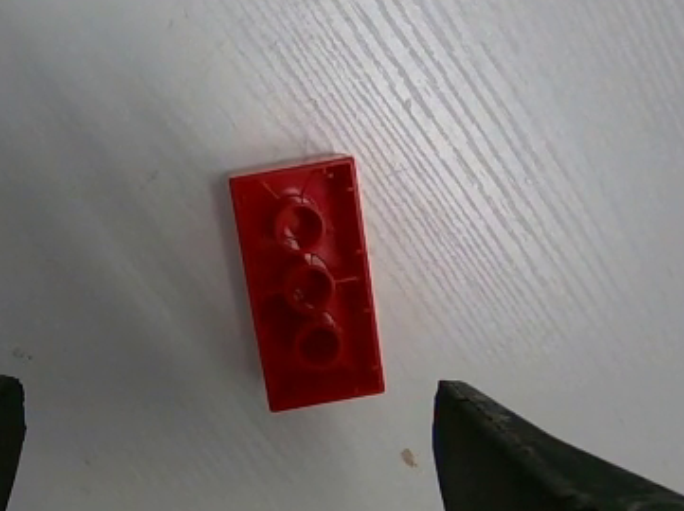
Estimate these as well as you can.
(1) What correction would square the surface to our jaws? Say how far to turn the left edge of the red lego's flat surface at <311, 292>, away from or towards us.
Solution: Turn it away from us by 2 degrees
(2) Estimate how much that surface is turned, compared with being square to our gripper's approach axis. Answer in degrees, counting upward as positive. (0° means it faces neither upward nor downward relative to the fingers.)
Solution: 34
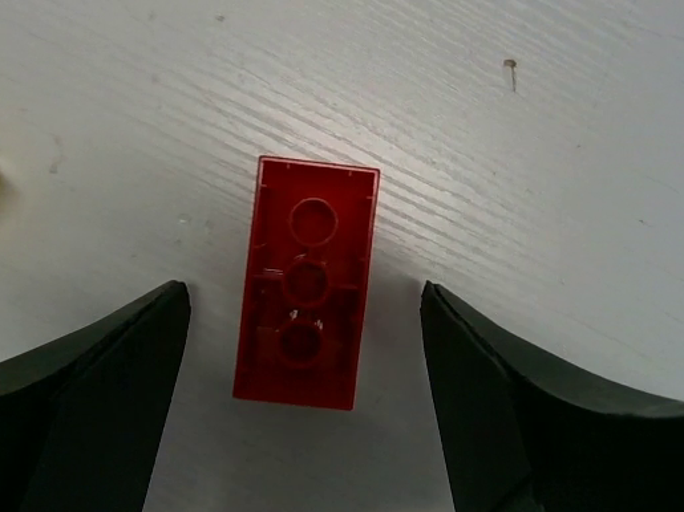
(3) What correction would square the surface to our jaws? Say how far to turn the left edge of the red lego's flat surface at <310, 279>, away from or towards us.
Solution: Turn it towards us by 1 degree
